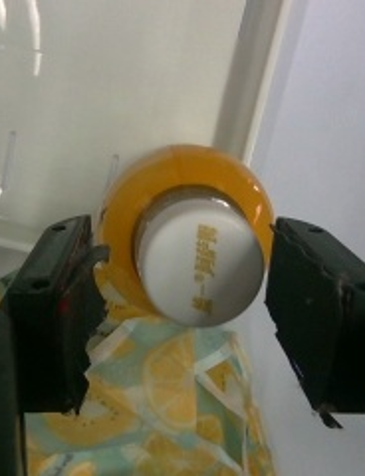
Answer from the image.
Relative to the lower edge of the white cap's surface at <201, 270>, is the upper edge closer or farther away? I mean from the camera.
Closer
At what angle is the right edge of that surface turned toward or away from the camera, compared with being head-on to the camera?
8° away
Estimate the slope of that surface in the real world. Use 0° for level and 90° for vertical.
2°
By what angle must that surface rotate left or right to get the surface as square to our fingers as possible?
0°
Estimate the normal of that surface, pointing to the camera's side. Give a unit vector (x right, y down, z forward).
x=0.09, y=0.22, z=-0.97
